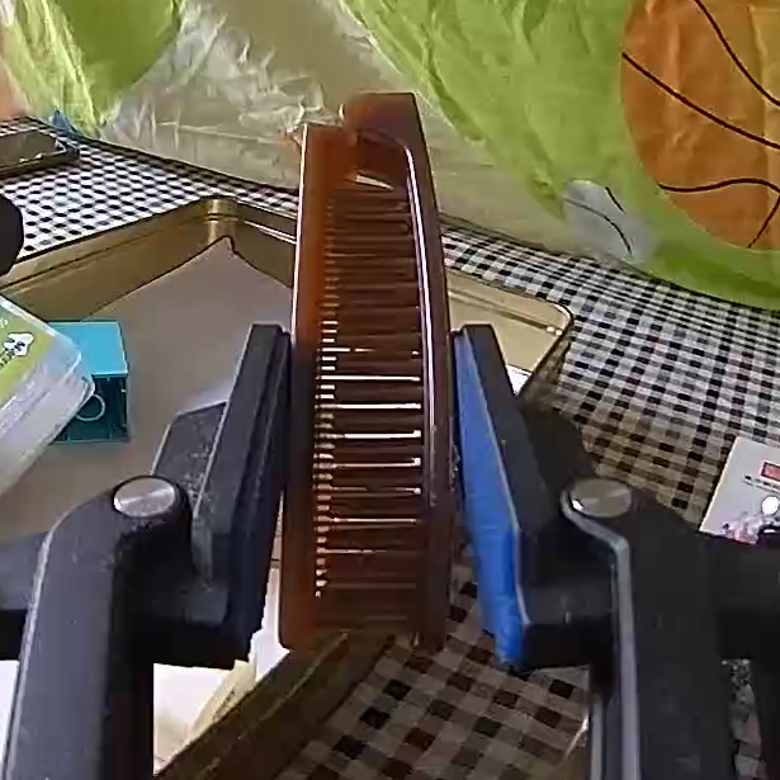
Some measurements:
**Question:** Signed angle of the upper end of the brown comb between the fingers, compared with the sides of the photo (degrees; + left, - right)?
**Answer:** 1

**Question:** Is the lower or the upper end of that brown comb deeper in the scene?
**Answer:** upper

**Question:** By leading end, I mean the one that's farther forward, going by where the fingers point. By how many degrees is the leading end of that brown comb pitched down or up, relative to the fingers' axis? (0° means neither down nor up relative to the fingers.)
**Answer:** 39 degrees up

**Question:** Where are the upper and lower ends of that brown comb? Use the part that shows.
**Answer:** x=363, y=94 and x=373, y=651

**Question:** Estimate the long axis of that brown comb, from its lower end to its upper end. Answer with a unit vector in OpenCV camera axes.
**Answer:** (-0.03, -0.95, 0.32)

